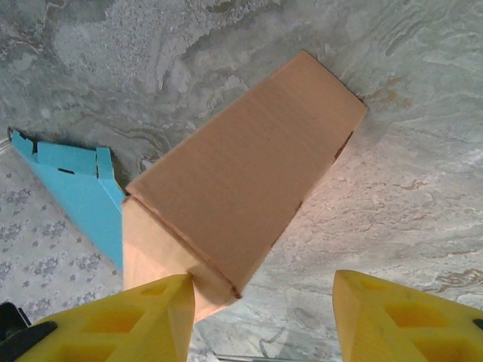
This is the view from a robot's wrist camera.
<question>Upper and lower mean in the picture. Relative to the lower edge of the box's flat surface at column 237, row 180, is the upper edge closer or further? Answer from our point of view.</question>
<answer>further</answer>
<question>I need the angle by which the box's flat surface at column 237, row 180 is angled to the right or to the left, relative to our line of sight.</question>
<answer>20° to the right</answer>
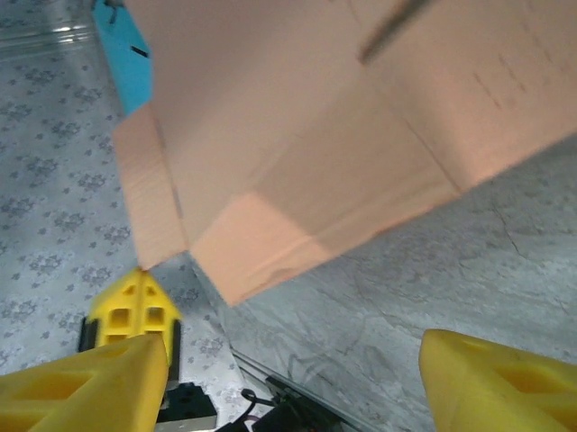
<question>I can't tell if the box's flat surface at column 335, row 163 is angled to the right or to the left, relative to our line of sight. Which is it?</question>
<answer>to the left</answer>
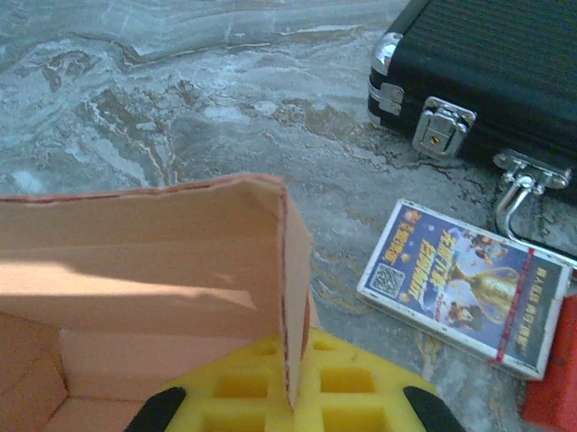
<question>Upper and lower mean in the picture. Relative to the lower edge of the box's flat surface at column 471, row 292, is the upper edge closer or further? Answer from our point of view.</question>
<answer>further</answer>
